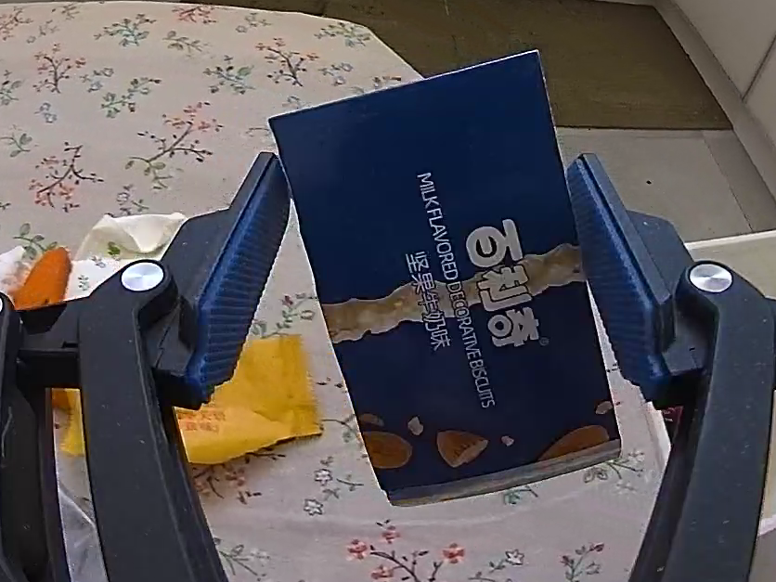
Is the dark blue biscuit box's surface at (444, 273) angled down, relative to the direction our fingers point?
no

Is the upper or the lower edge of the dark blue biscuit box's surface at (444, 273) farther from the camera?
the lower edge

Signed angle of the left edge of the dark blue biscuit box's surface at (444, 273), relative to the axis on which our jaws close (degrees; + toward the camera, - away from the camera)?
-2

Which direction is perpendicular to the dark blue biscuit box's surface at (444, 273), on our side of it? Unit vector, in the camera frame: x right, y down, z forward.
(-0.10, 0.28, -0.95)

